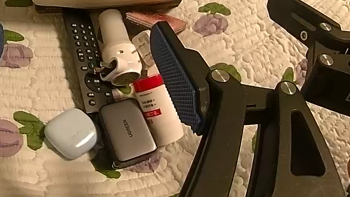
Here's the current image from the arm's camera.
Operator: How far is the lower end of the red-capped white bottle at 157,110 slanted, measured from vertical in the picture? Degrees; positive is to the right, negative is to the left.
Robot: 19
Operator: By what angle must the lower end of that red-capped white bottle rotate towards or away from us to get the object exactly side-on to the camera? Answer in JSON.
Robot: {"turn": "towards", "degrees": 8}
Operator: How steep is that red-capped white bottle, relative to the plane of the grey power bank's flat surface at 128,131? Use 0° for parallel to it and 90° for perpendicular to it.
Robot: 25 degrees
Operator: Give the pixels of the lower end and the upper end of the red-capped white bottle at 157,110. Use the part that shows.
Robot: 169,143 and 145,76
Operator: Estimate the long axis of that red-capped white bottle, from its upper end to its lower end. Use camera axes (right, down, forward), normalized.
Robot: x=0.36, y=0.93, z=0.12
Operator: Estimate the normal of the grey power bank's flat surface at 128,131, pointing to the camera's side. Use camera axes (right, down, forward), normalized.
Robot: x=0.22, y=-0.42, z=-0.88
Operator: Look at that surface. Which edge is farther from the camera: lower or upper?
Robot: The upper edge
